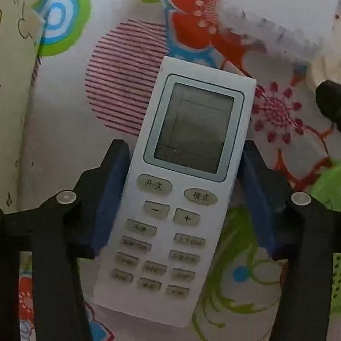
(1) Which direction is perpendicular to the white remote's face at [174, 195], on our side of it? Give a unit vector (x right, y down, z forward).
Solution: (-0.03, 0.00, -1.00)
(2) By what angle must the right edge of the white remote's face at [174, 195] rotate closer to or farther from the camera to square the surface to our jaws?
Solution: Turn it farther from the camera by 1°
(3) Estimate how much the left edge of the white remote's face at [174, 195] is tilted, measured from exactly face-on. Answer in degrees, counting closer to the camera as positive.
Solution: -1
